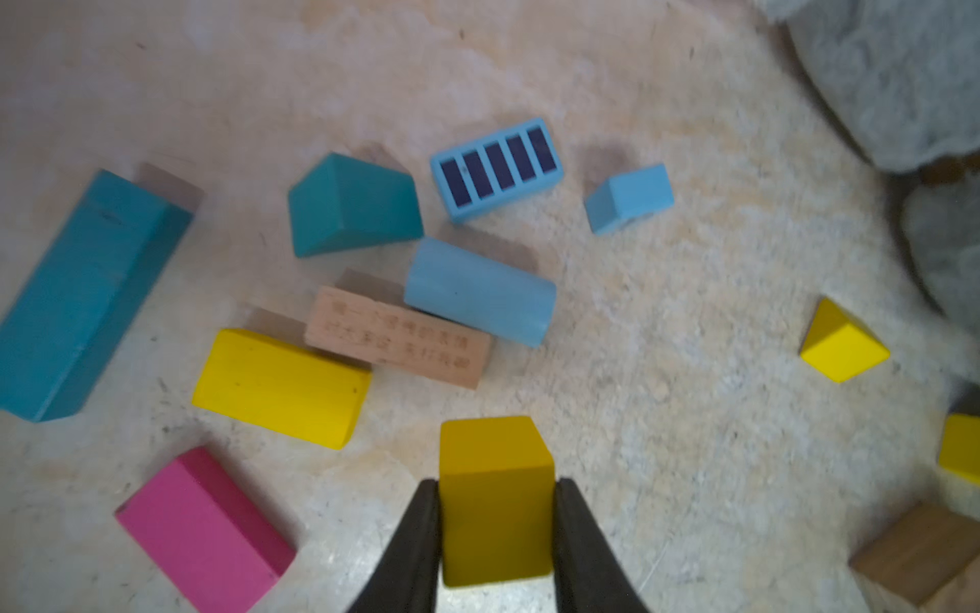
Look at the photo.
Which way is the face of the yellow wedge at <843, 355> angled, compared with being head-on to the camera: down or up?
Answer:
down
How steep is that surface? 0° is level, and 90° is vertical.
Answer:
43°
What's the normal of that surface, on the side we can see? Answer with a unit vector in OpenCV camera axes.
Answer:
[-0.34, 0.47, -0.82]
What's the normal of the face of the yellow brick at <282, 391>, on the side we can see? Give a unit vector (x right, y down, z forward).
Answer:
[0.12, -0.05, -0.99]
